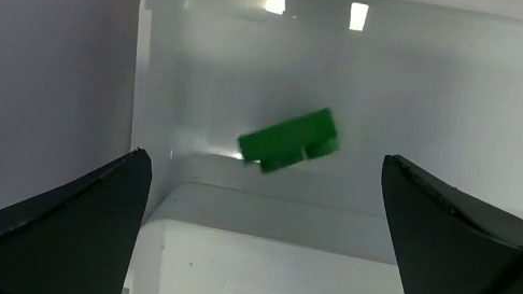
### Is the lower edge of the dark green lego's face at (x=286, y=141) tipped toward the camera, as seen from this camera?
no

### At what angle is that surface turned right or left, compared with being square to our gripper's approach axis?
4° left

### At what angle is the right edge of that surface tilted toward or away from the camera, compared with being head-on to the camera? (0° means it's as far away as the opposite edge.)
3° toward

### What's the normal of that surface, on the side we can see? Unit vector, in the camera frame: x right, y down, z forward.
[-0.11, 0.24, -0.96]

